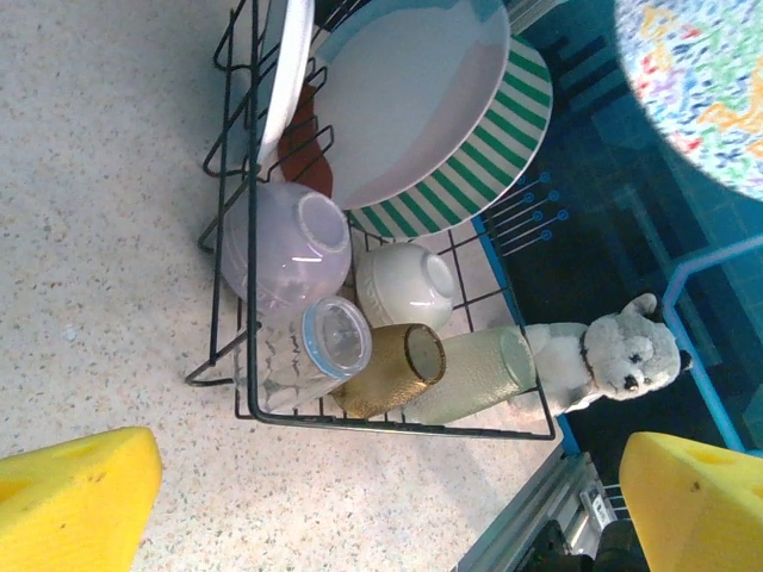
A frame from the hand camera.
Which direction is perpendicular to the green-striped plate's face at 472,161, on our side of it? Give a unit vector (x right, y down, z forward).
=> x=-0.53, y=-0.29, z=-0.80
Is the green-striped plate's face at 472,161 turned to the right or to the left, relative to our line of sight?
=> to the left
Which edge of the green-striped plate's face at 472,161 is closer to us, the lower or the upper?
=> the lower edge
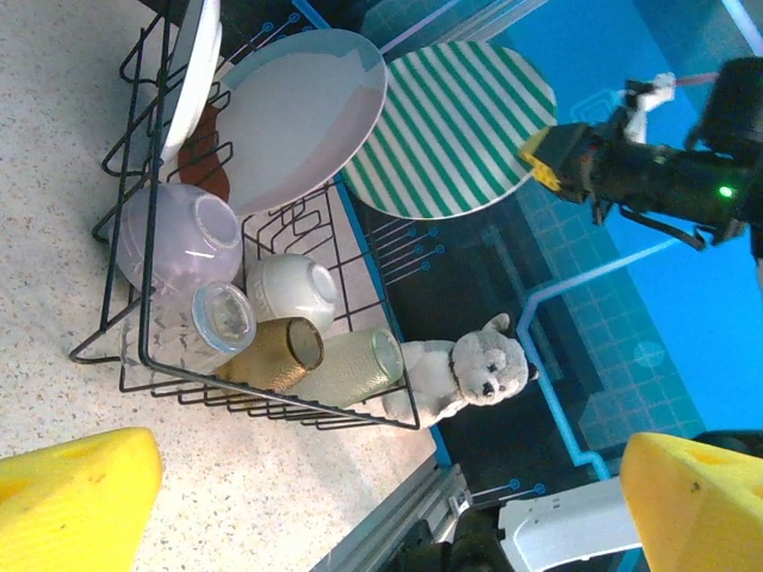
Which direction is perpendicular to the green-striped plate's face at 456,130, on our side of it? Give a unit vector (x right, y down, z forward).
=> x=-0.23, y=-0.38, z=-0.90
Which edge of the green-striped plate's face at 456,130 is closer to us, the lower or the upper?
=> the lower edge
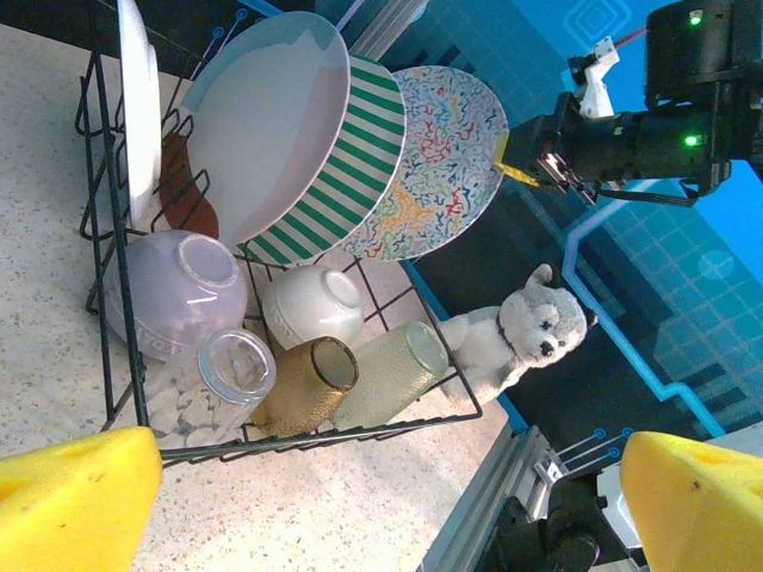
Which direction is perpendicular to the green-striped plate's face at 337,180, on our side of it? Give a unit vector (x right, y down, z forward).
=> x=-0.47, y=-0.20, z=-0.86
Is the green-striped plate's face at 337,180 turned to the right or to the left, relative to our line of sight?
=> to the left
